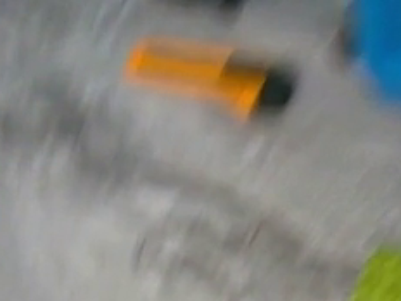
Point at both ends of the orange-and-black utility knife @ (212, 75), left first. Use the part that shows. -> (127, 53) and (293, 96)
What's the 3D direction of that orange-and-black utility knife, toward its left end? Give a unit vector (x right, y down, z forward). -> (-0.65, -0.20, 0.73)
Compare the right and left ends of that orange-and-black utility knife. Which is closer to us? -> right
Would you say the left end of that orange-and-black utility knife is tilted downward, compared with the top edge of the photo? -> no
